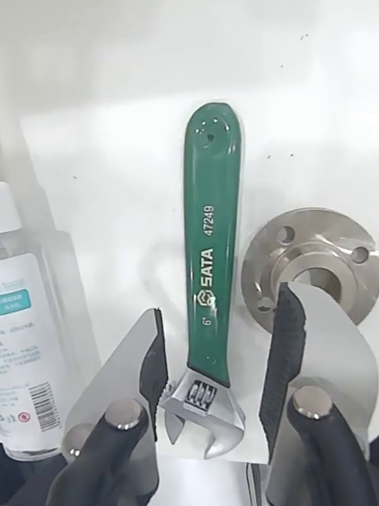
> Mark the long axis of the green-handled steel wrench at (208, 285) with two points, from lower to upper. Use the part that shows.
(201, 457) and (216, 103)
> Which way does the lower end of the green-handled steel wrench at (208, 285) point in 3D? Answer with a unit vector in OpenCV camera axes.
[-0.03, 0.98, 0.21]
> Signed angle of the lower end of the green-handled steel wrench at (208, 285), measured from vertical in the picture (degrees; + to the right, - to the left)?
-2
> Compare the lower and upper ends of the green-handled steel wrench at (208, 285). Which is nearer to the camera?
Upper
